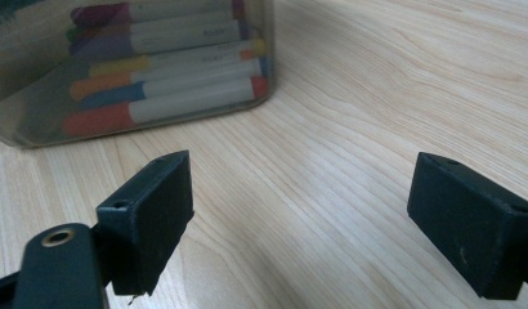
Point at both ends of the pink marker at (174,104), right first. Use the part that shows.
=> (267,84) and (63,130)
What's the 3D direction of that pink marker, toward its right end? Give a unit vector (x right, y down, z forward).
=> (0.98, -0.22, -0.02)
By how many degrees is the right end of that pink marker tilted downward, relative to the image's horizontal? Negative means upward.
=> -13
